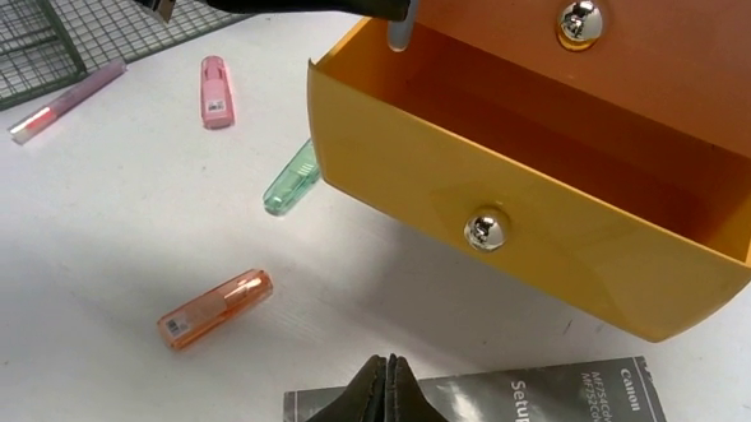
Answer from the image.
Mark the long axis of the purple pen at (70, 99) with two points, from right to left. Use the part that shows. (124, 62) and (12, 138)
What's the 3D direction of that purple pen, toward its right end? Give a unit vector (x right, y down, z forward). x=0.60, y=-0.64, z=0.47
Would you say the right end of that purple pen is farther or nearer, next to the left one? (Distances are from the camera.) farther
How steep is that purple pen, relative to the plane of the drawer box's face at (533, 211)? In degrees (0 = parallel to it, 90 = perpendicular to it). 82 degrees
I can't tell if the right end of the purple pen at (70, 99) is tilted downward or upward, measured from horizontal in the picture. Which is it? upward
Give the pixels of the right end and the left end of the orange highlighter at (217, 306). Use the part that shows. (268, 275) and (163, 338)
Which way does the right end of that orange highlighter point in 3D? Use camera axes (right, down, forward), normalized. x=0.78, y=-0.46, z=0.43
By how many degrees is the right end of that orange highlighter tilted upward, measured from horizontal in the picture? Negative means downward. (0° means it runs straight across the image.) 31
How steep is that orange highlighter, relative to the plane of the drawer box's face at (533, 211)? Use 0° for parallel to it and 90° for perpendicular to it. 69 degrees
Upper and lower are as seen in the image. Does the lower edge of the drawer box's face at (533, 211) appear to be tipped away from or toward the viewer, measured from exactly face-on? away from the viewer
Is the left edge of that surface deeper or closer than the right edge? deeper
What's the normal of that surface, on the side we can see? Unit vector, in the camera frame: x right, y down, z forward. x=-0.51, y=0.65, z=-0.56
